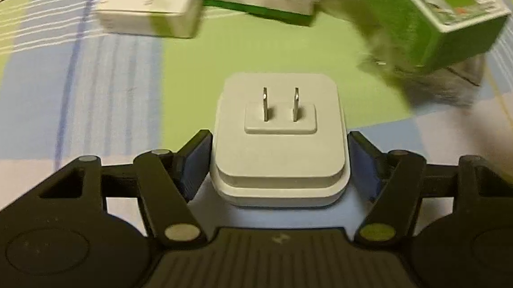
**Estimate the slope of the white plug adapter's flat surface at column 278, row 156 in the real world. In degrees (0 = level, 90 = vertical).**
8 deg.

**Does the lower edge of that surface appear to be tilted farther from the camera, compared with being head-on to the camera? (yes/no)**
No.

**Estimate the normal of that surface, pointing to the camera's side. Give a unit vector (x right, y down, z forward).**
(-0.04, -0.46, -0.89)

